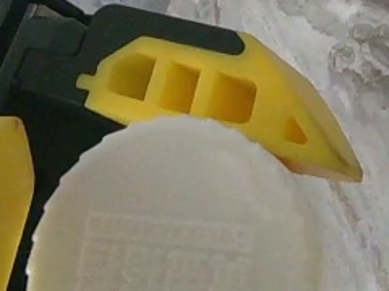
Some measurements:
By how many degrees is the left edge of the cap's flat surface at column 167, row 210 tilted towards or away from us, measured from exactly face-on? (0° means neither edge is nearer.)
13 deg away

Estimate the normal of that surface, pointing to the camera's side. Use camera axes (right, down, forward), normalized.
[-0.19, -0.11, -0.98]

